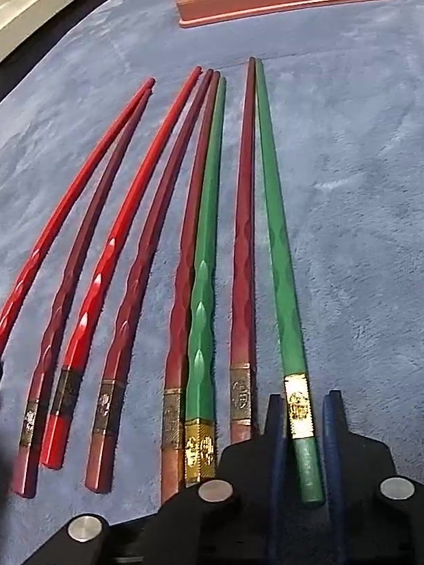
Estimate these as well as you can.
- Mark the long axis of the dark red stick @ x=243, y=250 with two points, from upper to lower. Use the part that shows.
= x=252, y=59 and x=244, y=443
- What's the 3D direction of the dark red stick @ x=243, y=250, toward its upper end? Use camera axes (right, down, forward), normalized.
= x=0.05, y=-0.83, z=0.55
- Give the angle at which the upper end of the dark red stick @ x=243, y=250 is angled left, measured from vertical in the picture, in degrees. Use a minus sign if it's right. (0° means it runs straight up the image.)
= -1
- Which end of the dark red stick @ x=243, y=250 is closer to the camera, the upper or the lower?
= the lower end
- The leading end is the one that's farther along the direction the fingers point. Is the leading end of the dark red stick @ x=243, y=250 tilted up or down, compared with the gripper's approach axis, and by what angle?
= up by 45 degrees
